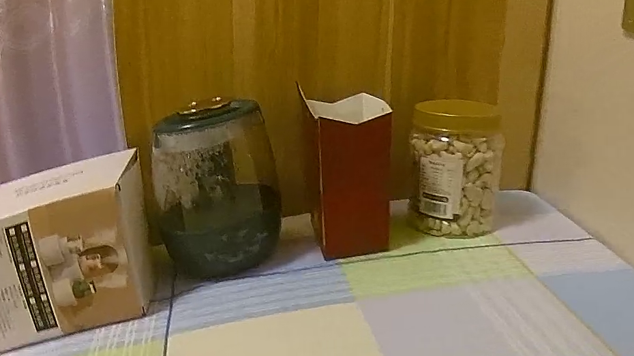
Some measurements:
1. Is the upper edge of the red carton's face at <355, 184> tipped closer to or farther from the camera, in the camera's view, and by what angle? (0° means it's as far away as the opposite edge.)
closer by 19°
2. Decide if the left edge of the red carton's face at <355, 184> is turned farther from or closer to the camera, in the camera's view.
closer
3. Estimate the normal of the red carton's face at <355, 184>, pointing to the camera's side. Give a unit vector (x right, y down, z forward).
x=0.15, y=0.30, z=-0.94
